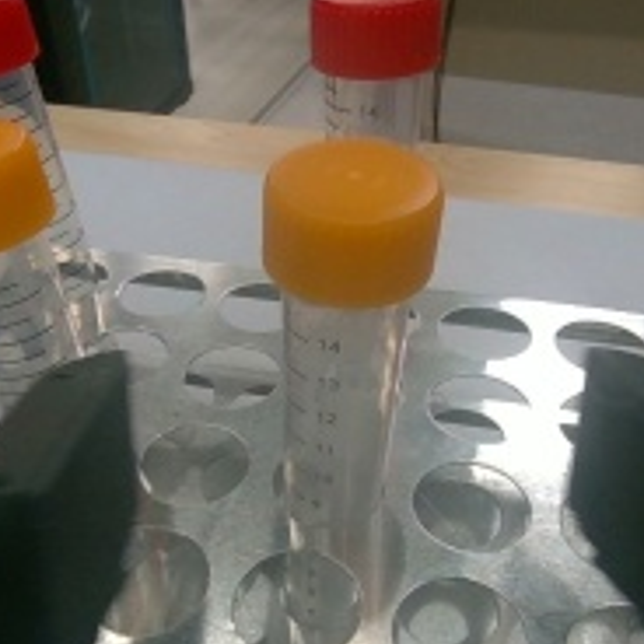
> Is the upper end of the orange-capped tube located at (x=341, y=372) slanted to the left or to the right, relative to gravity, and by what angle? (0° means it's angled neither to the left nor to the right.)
2 degrees to the right.
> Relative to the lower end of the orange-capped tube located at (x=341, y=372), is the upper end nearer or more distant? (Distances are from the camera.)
Nearer.
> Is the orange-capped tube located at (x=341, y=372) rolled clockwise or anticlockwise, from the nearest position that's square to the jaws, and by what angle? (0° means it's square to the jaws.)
0 degrees.
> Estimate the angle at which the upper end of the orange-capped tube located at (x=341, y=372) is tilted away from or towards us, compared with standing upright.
2 degrees towards us.
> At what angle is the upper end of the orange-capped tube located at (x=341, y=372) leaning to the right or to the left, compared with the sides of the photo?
4 degrees to the right.
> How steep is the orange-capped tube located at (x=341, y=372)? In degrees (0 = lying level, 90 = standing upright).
88 degrees.
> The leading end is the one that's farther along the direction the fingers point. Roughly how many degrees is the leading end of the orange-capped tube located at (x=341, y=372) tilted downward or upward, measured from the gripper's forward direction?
63 degrees downward.
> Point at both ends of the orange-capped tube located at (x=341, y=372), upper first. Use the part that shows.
(x=356, y=140) and (x=326, y=597)
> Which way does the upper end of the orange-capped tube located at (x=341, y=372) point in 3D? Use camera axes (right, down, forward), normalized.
x=0.03, y=-0.79, z=-0.61
